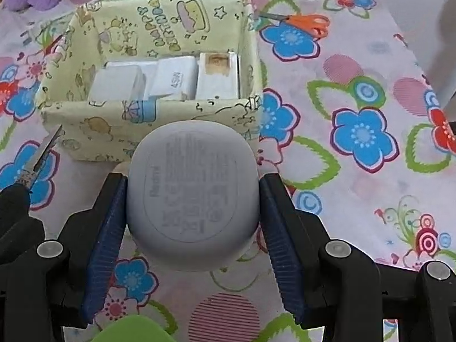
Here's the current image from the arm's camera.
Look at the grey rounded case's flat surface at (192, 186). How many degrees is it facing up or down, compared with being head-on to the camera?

Up by 19 deg

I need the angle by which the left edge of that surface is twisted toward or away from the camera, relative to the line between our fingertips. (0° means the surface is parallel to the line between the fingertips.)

Away by 4 deg

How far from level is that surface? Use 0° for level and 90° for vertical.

7 deg

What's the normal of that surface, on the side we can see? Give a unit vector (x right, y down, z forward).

[0.02, -0.37, -0.93]

